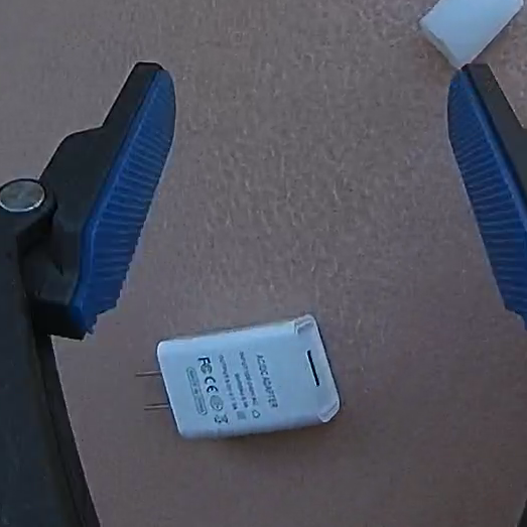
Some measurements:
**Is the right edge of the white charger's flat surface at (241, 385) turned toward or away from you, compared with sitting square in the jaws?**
Toward

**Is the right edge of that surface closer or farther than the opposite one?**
Closer

